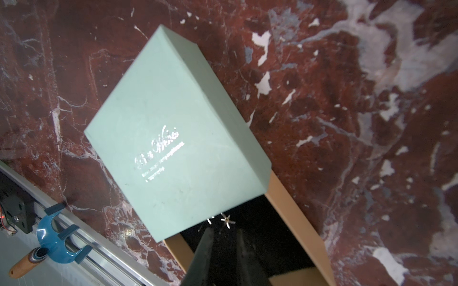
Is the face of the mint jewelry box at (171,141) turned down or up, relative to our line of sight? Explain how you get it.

Normal (right, down, forward): x=-0.30, y=0.25, z=-0.92
Result: down

